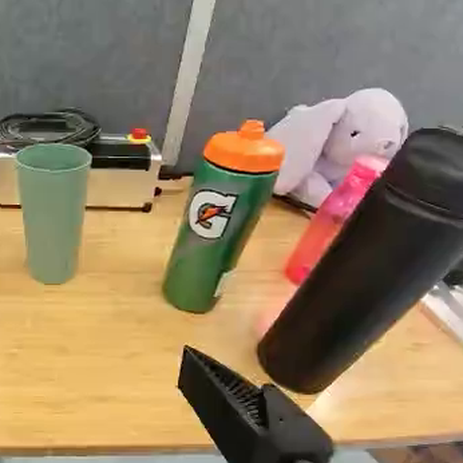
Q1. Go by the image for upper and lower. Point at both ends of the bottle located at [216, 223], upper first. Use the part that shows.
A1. [256, 120] and [182, 310]

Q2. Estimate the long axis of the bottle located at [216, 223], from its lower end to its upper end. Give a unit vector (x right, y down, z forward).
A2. [0.30, -0.85, -0.44]

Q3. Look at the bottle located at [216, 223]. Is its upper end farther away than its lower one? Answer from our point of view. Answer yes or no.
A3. no

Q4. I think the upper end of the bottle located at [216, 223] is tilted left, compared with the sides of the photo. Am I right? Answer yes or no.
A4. no

